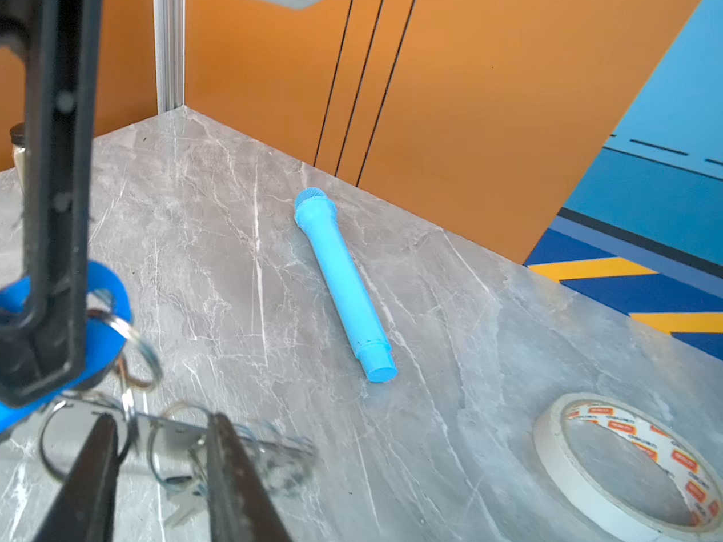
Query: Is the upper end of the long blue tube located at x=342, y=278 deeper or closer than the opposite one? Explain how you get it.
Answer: Ends: upper x=305, y=189; lower x=385, y=381
Axis, lower to upper (right, down, forward): (-0.32, -0.74, 0.59)
Result: deeper
